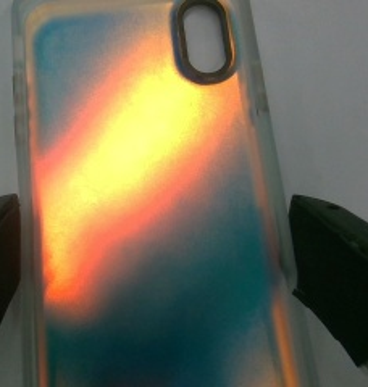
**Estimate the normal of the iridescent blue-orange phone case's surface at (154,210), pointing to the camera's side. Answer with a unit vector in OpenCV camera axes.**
[0.19, -0.18, -0.97]

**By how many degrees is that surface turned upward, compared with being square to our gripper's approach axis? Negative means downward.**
28

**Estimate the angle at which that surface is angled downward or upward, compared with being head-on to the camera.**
7° upward.

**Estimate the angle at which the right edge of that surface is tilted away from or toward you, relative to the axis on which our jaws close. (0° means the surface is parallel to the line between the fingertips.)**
1° away from me.

